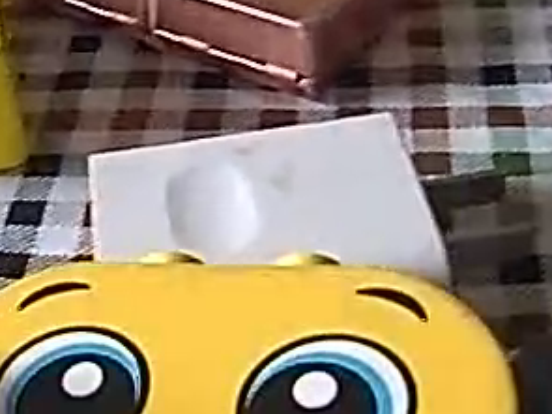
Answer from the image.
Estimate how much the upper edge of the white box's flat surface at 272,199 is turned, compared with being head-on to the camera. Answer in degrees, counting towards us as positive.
-47

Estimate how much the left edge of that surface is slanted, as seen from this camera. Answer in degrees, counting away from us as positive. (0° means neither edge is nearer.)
5

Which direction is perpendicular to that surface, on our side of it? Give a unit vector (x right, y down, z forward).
[-0.05, -0.72, -0.69]

